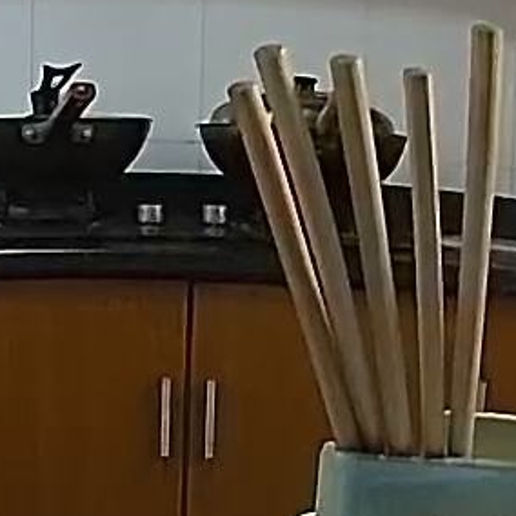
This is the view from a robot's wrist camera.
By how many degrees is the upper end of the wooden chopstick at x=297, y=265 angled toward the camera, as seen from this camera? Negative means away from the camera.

30

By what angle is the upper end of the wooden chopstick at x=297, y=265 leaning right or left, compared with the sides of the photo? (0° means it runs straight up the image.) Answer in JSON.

{"direction": "left", "degrees": 16}

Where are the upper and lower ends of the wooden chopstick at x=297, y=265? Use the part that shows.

x=241, y=81 and x=348, y=452

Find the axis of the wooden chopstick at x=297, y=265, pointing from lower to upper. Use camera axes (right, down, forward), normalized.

(-0.25, -0.85, -0.47)

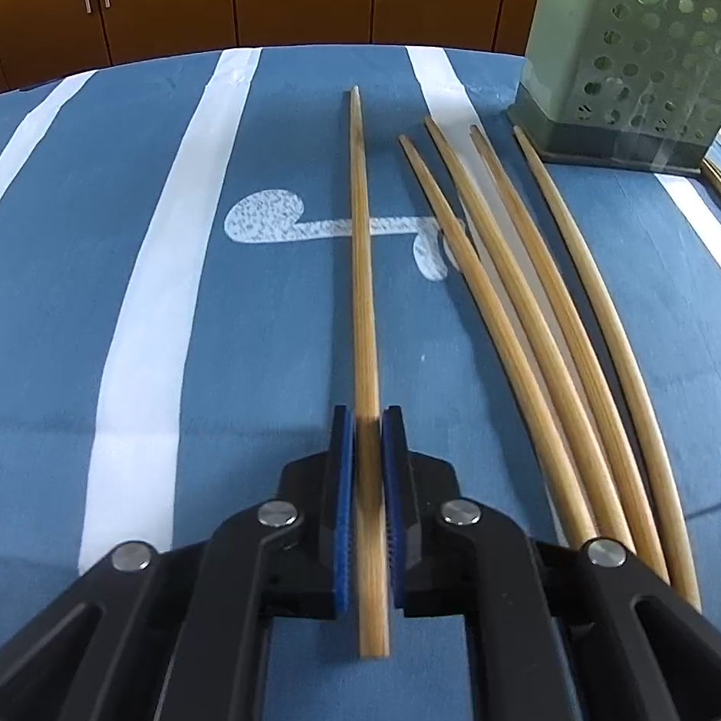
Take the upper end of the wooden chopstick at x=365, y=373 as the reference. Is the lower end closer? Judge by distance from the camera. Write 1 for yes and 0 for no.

1

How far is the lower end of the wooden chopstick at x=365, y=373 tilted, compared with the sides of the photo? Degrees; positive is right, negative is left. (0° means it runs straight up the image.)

2

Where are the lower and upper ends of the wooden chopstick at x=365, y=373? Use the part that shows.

x=375, y=657 and x=356, y=87

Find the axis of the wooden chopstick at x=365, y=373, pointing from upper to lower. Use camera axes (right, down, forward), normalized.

(0.02, 0.84, -0.55)

